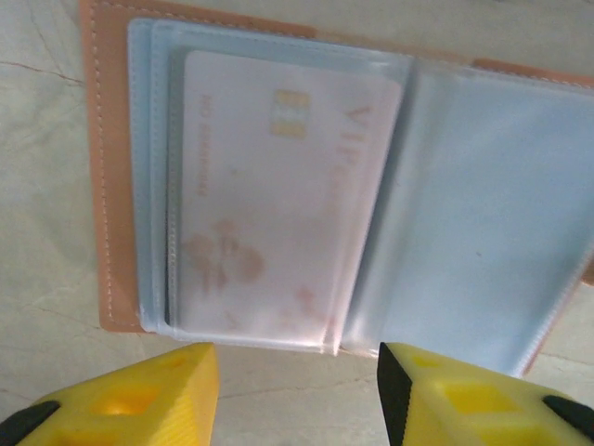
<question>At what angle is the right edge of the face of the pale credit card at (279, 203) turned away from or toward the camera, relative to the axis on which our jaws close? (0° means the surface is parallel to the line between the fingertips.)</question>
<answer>Away by 4°.</answer>
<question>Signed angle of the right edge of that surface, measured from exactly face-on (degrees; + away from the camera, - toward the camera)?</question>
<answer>2</answer>
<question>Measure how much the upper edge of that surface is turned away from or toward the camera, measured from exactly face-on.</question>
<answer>Toward by 21°.</answer>
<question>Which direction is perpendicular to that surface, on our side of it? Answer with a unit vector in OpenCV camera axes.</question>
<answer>[0.07, 0.41, -0.91]</answer>
